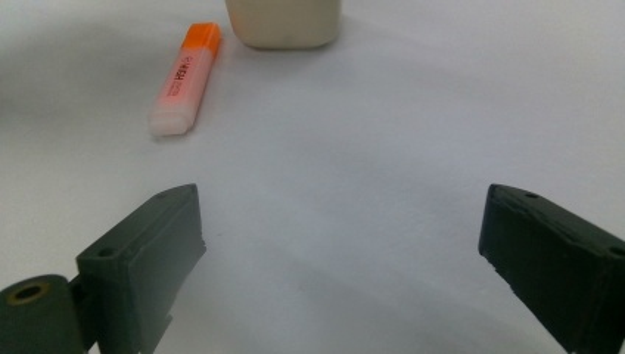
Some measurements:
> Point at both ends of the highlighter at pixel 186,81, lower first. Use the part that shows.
164,139 and 209,20
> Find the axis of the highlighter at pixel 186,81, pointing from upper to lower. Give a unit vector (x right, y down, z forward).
[0.03, 0.77, -0.64]
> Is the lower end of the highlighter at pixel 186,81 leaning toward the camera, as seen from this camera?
Yes
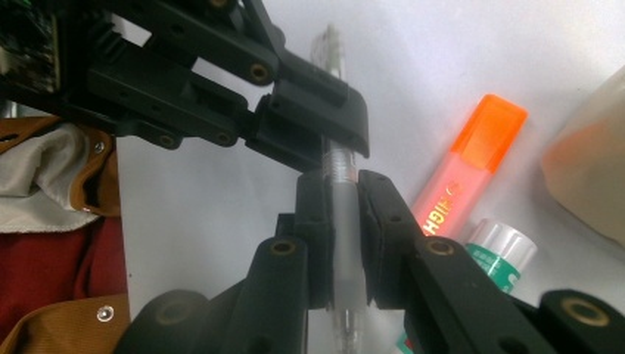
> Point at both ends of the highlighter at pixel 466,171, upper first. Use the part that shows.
510,101 and 426,235
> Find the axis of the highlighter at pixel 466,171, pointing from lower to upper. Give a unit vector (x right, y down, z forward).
[0.58, -0.81, 0.14]
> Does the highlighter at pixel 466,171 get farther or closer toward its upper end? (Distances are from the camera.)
Farther
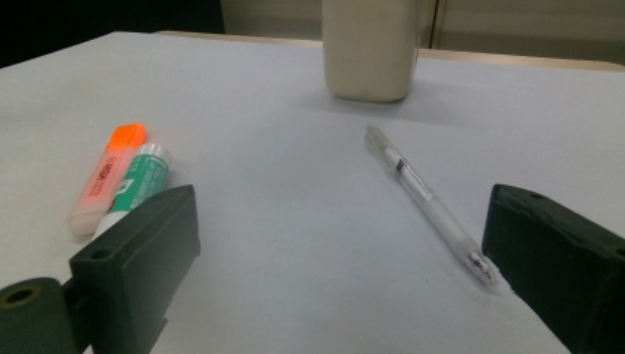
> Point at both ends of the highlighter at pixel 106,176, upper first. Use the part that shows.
135,121 and 76,235
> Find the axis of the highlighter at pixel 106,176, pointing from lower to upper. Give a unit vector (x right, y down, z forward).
[-0.20, -0.59, 0.78]
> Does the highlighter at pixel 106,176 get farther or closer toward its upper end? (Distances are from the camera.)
Farther
